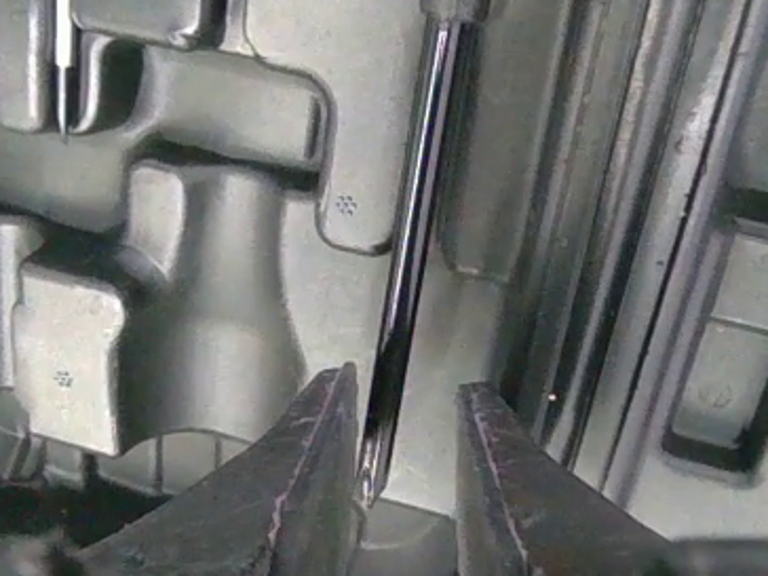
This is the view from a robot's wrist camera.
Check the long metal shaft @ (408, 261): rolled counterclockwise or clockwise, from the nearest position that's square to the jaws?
CW

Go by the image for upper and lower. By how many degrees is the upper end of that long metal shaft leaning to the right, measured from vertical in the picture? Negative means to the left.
10

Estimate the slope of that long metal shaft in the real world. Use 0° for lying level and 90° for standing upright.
5 degrees

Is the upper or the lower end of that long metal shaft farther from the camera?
lower

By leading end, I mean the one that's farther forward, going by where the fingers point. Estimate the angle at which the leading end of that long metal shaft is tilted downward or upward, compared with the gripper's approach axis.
60 degrees up

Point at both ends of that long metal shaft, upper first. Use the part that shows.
(448, 19) and (368, 499)

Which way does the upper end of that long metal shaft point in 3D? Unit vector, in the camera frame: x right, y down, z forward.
[0.15, -0.92, -0.35]

